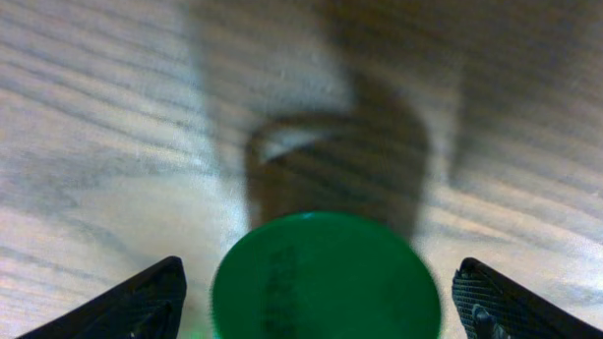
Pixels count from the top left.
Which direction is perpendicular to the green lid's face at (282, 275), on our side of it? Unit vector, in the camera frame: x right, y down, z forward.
x=-0.15, y=-0.40, z=-0.90

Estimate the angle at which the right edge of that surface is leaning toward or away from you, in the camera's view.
12 degrees toward

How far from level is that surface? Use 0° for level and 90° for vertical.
53 degrees

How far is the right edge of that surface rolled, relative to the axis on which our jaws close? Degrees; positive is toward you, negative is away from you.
7

